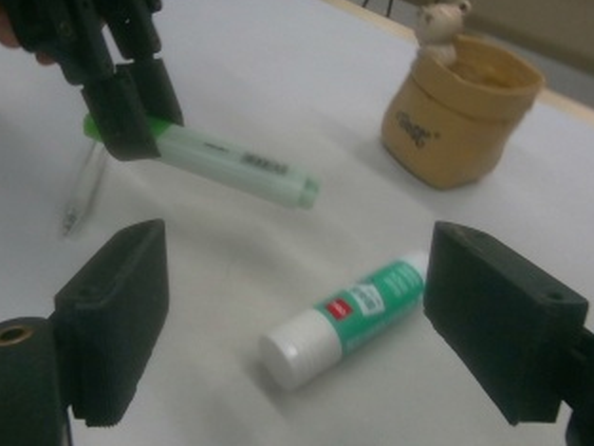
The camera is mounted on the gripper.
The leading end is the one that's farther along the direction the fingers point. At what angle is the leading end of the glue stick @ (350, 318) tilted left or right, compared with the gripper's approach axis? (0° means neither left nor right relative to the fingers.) right by 56°
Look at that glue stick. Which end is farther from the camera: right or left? right
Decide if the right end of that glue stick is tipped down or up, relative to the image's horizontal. up
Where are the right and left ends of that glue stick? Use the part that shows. (431, 261) and (271, 373)
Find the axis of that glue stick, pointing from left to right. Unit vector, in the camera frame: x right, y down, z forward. [0.76, -0.39, 0.52]
